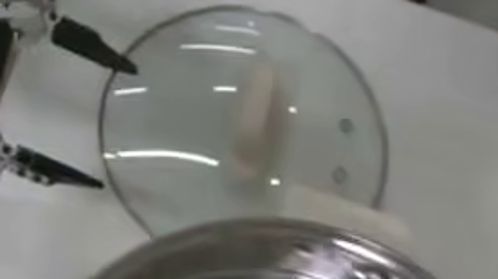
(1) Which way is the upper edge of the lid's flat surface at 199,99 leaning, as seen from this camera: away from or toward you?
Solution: away
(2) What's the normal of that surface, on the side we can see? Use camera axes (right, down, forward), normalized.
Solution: (0.13, -0.51, -0.85)
